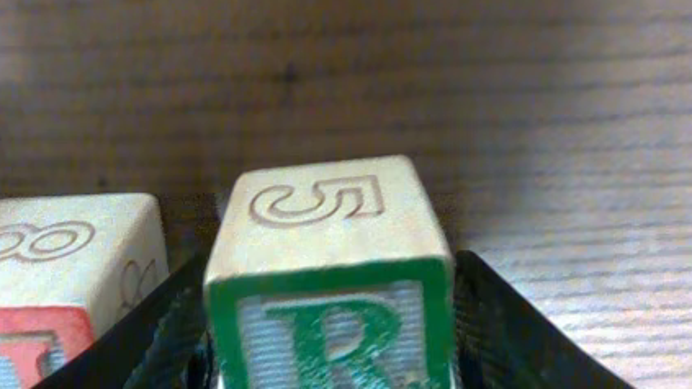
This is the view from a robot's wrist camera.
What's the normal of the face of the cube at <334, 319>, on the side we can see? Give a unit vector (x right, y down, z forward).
(0.04, 0.40, -0.91)
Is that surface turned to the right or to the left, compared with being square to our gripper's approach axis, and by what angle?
1° to the right
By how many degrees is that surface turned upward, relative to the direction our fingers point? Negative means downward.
13
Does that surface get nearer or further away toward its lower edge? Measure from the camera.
further away
